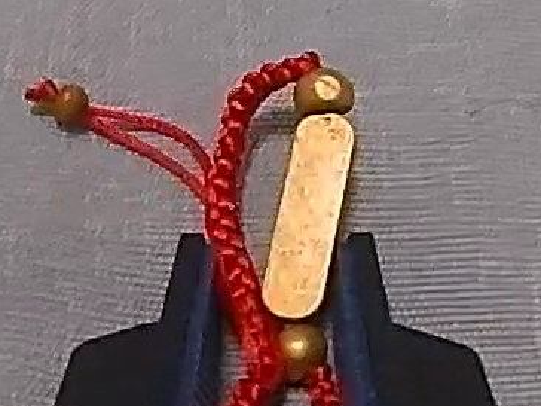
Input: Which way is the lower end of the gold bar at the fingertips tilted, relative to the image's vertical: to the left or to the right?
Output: Left.
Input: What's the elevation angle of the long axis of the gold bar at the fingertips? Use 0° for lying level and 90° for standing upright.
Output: 6°.
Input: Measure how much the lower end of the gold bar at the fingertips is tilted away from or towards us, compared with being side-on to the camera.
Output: Towards by 23°.
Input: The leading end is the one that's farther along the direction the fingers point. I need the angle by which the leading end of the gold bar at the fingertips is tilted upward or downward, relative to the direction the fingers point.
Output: Up by 42°.
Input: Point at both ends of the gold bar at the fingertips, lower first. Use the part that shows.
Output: (287,320) and (329,111)
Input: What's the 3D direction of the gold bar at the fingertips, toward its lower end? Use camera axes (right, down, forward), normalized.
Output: [-0.20, 0.90, -0.39]
